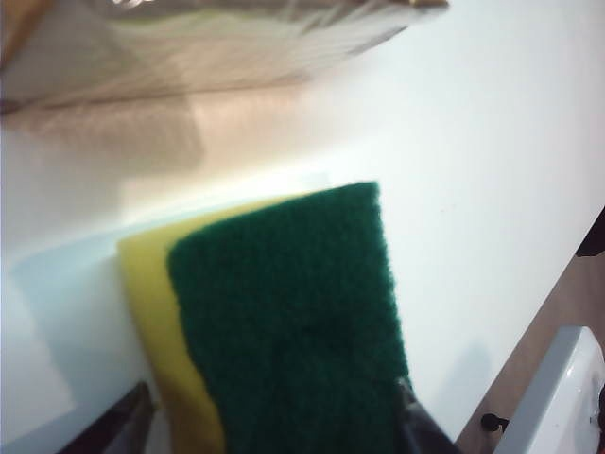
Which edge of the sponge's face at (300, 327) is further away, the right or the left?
The right edge.
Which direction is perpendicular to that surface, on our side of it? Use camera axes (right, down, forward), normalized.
x=0.53, y=-0.01, z=-0.85
